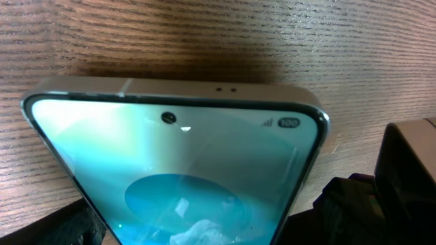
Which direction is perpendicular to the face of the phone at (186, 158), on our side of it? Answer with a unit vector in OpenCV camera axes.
x=-0.03, y=0.59, z=-0.81
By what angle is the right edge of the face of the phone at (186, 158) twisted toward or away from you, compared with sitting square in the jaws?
Toward by 1°.
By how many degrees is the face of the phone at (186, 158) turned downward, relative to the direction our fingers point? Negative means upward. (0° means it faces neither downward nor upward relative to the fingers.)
10
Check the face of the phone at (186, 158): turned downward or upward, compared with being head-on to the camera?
Down.
